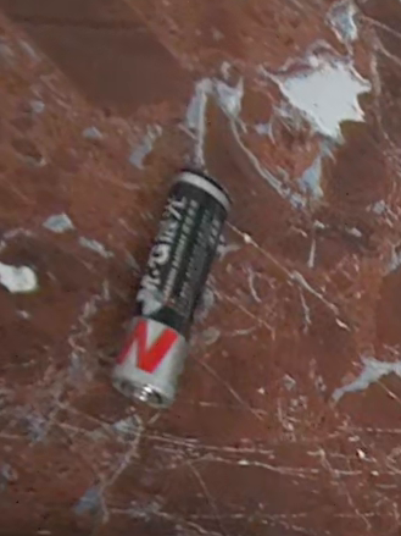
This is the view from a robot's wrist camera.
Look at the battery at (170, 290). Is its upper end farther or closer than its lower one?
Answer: farther
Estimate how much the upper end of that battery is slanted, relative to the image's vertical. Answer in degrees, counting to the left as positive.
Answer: -17
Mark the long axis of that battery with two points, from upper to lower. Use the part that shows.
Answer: (205, 175) and (136, 401)
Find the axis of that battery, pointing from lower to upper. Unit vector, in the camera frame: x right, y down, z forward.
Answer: x=0.33, y=-0.83, z=0.44
